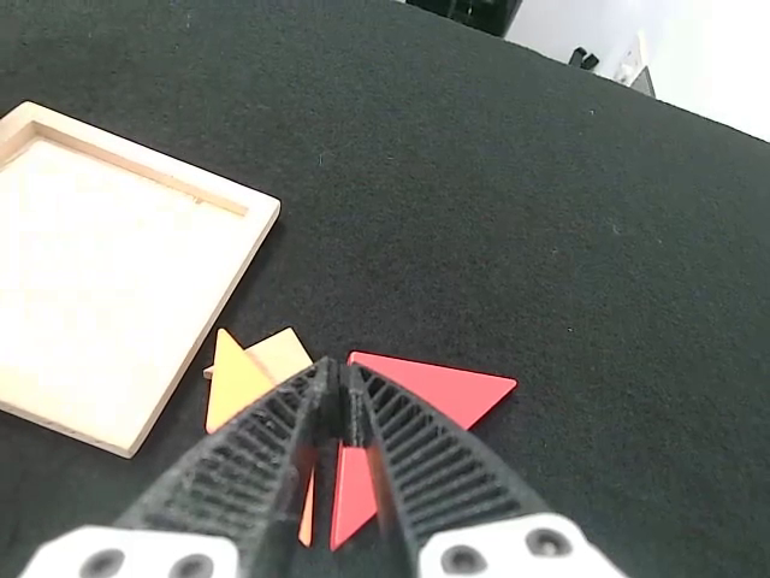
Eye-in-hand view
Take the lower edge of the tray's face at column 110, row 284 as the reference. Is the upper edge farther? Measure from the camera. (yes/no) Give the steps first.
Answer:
Normal (right, down, forward): [0.21, -0.53, -0.82]
Result: Yes.
